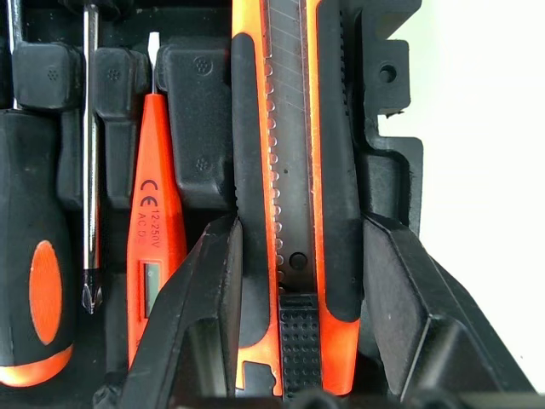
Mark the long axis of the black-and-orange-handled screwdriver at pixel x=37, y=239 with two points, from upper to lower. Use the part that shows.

x=28, y=102 and x=46, y=380

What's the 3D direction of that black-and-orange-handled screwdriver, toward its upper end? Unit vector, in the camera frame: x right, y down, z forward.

x=-0.08, y=-1.00, z=0.02

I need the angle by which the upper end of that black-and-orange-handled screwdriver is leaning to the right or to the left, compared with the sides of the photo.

Left by 4°

